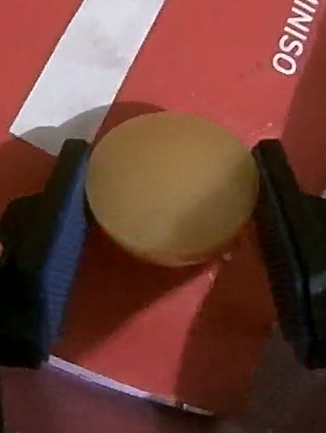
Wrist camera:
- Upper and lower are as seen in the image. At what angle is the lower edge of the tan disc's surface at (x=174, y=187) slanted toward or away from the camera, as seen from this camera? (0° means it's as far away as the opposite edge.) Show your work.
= Normal (right, down, forward): x=0.00, y=-0.31, z=-0.95
Result: Toward by 21 deg.
